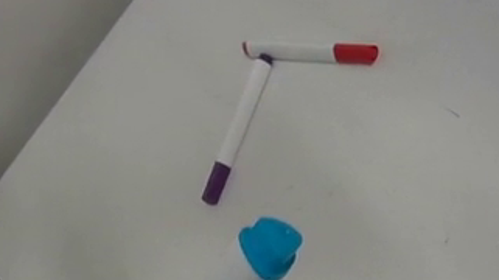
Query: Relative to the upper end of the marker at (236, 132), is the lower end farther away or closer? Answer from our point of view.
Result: closer
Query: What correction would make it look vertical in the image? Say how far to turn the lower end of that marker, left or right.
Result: turn it right by 22 deg
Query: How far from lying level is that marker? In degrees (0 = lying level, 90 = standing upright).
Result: 0 deg
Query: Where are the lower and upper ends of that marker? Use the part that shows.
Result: (207, 203) and (267, 56)
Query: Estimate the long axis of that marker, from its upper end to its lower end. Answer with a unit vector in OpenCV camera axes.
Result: [-0.36, 0.88, -0.31]
